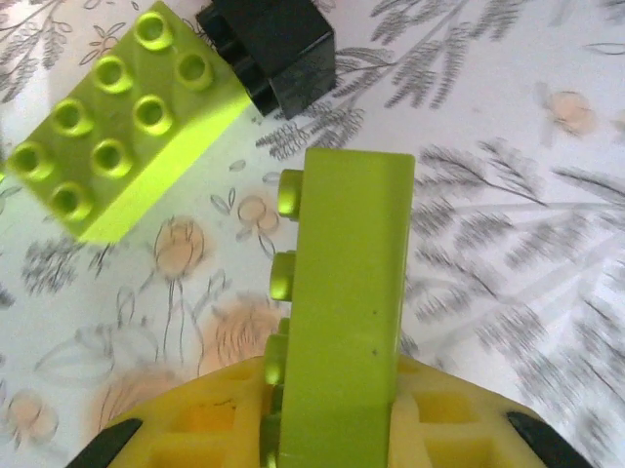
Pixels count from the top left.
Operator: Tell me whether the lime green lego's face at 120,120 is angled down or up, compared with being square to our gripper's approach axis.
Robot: Up
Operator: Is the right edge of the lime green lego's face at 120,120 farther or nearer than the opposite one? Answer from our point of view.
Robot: Nearer
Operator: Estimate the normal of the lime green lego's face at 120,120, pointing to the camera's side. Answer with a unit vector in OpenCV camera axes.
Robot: [-0.07, 0.00, -1.00]
